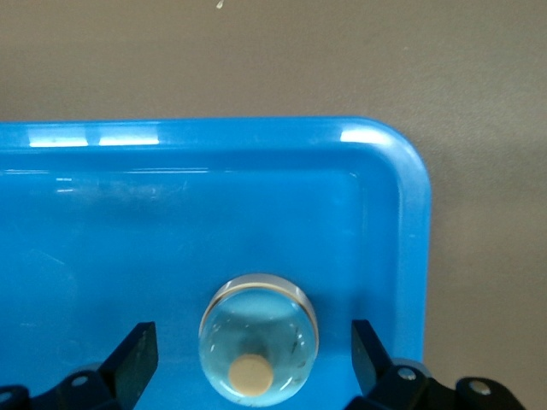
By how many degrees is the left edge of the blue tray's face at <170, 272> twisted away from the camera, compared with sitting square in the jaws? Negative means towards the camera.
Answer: 4
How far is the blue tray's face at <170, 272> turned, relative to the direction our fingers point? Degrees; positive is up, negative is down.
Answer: -1
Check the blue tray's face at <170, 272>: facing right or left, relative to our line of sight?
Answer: left
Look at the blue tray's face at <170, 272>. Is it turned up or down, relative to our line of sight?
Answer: down
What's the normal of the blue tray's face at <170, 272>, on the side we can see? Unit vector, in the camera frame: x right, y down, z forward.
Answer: [-0.07, 0.13, -0.99]
